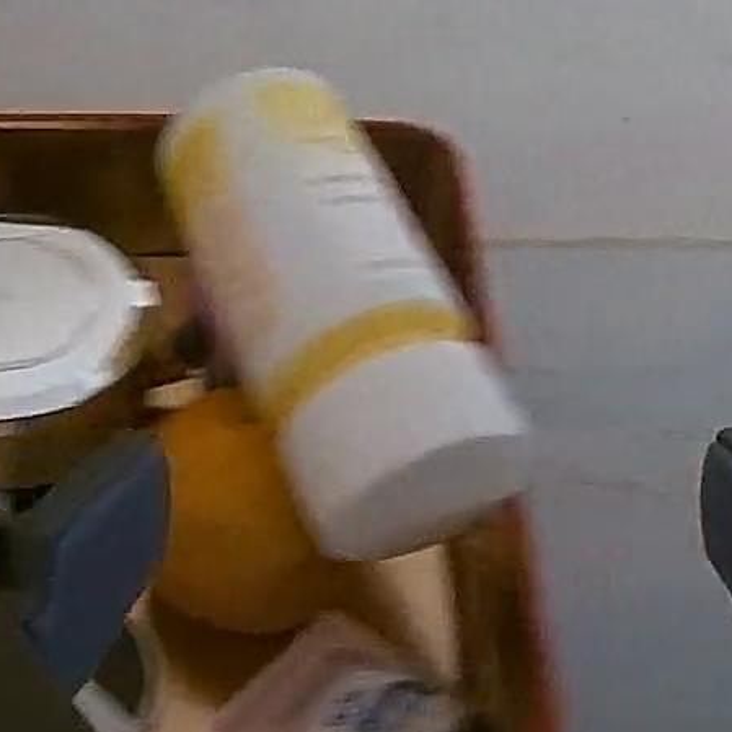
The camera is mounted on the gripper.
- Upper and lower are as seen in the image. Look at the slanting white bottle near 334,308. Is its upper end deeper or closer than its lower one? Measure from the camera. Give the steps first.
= Ends: upper 227,79; lower 446,536
Axis, lower to upper (right, down, forward): [-0.39, -0.80, 0.46]
Result: deeper
